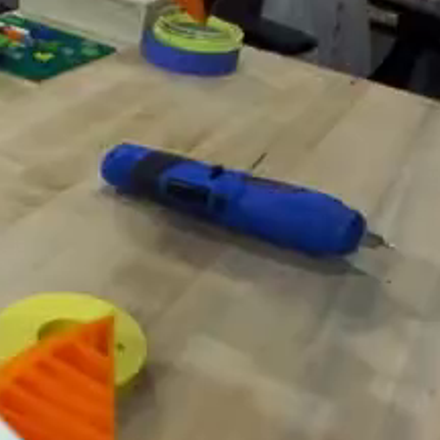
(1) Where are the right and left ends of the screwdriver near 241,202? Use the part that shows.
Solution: 387,247 and 103,160
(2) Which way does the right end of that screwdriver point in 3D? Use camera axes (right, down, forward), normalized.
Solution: [0.93, 0.30, -0.21]
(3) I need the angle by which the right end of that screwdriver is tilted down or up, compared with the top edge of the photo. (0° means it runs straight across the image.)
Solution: 17 deg down.
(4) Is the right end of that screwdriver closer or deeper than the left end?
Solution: Closer.
